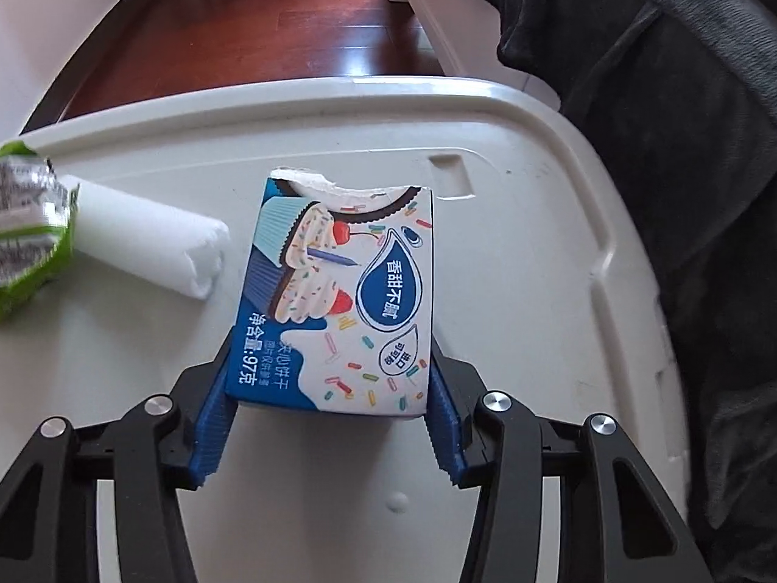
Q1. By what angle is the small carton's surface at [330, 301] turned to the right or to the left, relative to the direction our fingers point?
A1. 5° to the left.

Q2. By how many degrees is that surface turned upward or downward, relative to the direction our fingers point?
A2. 41° upward.

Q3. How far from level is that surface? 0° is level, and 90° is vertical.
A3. 3°.

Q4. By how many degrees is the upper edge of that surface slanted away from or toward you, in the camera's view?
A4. 17° away from me.

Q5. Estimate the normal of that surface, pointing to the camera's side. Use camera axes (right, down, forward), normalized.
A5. x=0.08, y=-0.32, z=-0.94

